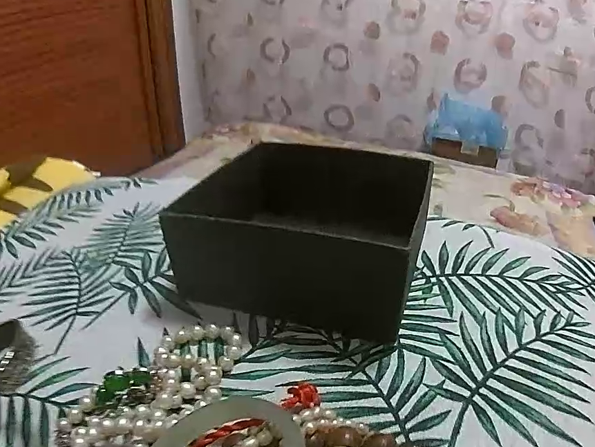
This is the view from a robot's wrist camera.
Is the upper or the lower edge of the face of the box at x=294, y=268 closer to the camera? upper
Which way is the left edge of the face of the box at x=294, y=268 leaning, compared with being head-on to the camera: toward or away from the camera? away
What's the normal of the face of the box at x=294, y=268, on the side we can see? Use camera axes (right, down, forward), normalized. (-0.35, 0.46, -0.82)
